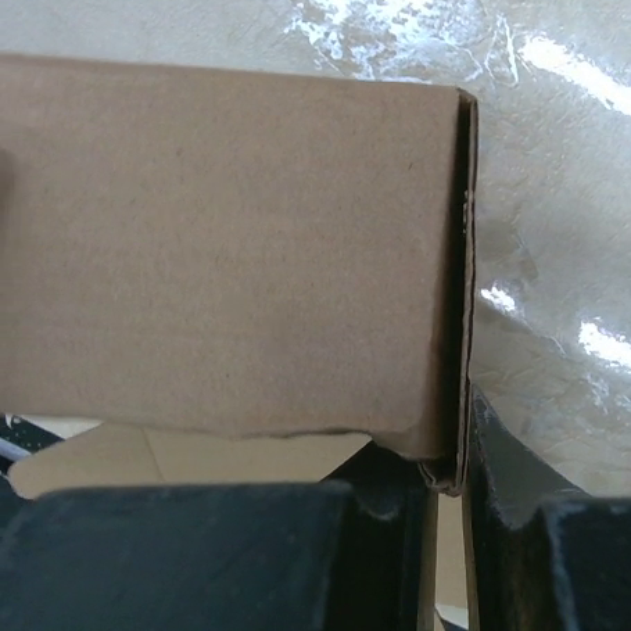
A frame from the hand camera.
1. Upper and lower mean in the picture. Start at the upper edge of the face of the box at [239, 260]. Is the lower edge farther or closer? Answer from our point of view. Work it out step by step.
Normal (right, down, forward): x=-0.24, y=-0.16, z=-0.96
Result: closer
